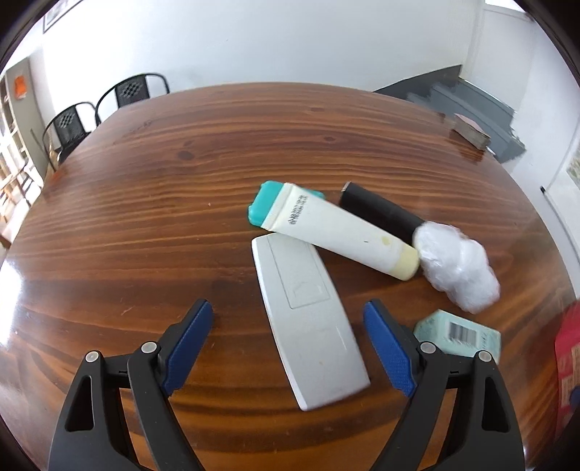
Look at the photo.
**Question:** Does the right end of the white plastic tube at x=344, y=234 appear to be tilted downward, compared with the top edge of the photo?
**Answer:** Yes.

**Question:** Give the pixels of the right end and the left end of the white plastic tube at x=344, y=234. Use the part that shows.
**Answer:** x=416, y=269 and x=270, y=200

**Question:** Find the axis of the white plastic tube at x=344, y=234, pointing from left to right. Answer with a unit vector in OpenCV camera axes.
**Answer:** (0.91, 0.41, -0.01)

